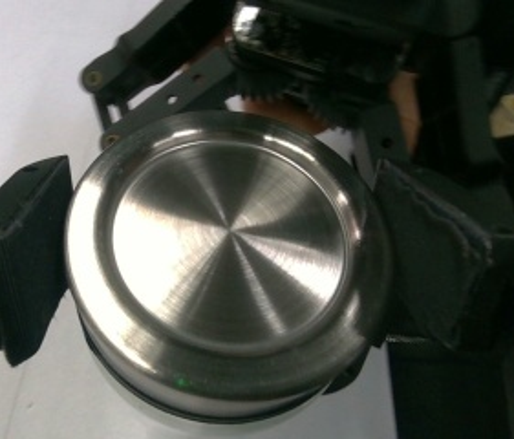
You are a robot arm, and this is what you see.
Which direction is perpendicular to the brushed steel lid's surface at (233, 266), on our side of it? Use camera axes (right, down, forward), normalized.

(0.17, -0.45, -0.88)

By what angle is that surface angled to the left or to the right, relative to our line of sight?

right by 7°

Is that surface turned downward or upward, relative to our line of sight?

up

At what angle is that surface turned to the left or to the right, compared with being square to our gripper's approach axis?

right by 3°

